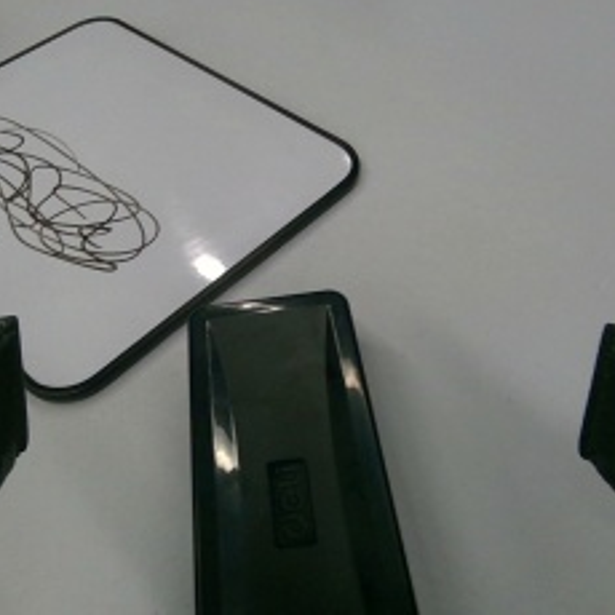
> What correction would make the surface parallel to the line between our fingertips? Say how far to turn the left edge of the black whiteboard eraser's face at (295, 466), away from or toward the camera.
turn it toward the camera by 6°
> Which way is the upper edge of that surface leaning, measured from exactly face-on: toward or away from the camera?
away
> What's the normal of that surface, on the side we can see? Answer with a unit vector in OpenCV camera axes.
[0.00, -0.56, -0.83]
